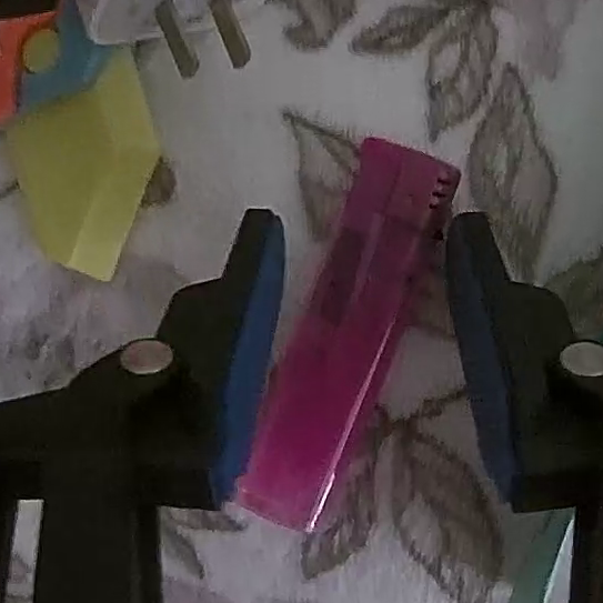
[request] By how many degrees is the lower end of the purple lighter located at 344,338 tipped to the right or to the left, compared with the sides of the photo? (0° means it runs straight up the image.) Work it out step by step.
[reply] Ends: lower 269,520; upper 415,150
Result: 22° left
